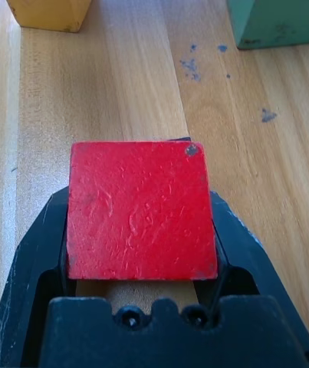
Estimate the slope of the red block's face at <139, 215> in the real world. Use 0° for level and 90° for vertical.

6°

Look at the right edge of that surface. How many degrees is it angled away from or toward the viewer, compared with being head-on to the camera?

away from the viewer by 4°

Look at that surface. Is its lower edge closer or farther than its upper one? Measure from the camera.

closer

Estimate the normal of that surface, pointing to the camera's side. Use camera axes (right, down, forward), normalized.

x=0.11, y=-0.37, z=-0.92

